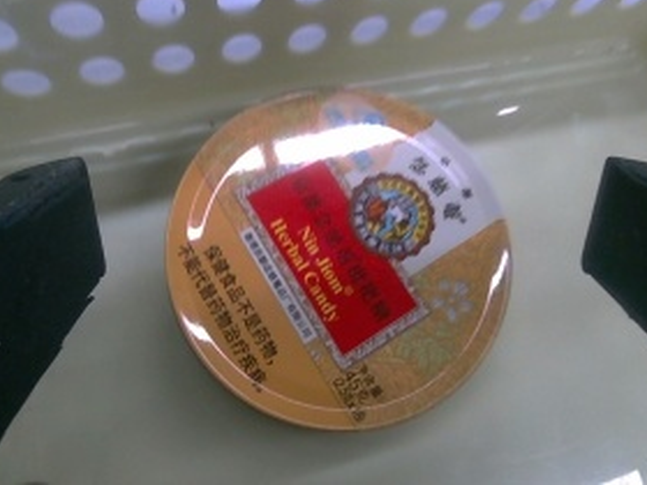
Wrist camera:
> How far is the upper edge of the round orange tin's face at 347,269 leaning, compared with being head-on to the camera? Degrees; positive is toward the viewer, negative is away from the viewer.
-8
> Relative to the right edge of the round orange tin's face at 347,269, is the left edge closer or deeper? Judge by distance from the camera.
closer
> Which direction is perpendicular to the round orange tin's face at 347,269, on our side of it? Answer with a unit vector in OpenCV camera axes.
[0.15, -0.19, -0.97]
